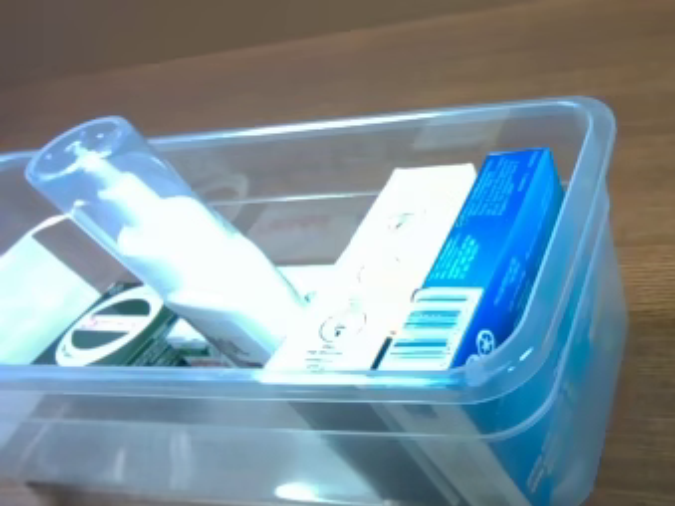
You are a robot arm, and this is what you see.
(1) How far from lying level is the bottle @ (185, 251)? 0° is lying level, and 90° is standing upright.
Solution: 62 deg
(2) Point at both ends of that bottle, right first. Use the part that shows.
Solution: (284, 347) and (63, 135)
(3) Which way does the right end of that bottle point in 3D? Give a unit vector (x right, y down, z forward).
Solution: x=0.64, y=0.76, z=0.07
